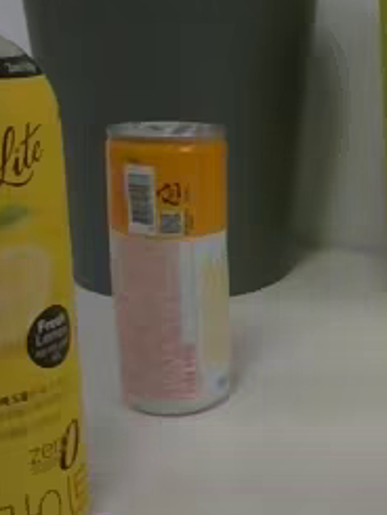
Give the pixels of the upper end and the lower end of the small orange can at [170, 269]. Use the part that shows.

[163, 122] and [177, 413]

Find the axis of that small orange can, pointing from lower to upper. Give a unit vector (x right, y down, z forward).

[-0.03, -0.96, -0.27]

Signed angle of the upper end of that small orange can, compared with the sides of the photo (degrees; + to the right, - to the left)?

-3

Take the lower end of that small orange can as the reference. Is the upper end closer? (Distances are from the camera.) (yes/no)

yes

